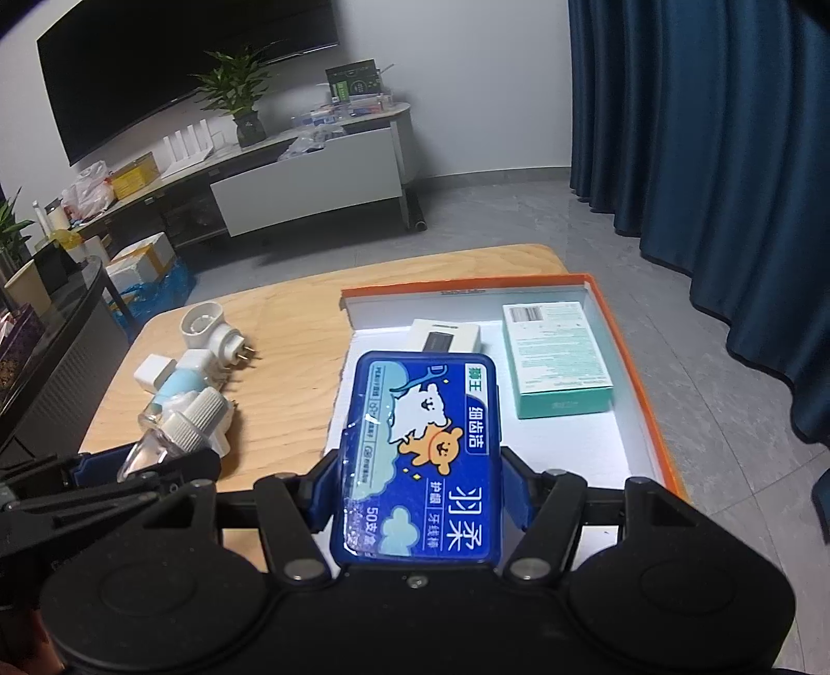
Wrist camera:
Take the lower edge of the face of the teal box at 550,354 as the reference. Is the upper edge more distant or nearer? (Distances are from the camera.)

more distant

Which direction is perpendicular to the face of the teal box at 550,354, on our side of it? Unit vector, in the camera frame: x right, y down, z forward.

(-0.14, -0.73, -0.67)

